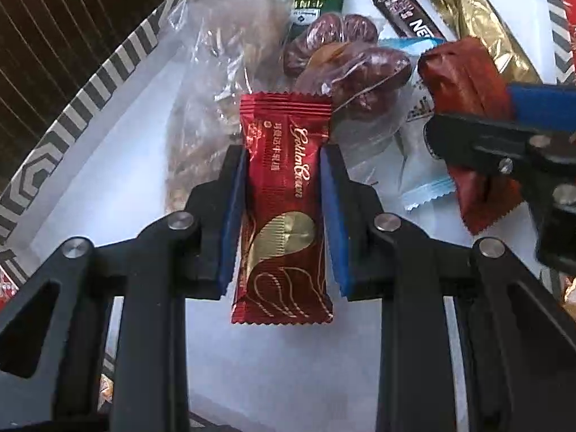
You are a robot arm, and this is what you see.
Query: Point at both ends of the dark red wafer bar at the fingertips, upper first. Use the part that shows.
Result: x=283, y=93 and x=279, y=324
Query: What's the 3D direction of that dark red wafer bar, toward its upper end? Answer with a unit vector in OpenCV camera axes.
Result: x=0.01, y=-1.00, z=0.09
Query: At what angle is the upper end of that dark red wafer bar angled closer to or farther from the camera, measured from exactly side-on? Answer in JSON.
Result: {"direction": "farther", "degrees": 7}
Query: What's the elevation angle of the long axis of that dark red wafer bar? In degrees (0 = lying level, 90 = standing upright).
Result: 10°.
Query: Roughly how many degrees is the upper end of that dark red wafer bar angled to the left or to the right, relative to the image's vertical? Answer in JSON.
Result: {"direction": "right", "degrees": 1}
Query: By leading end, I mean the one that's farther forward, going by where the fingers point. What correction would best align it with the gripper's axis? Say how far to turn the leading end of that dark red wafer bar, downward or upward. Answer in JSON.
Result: {"turn": "down", "degrees": 45}
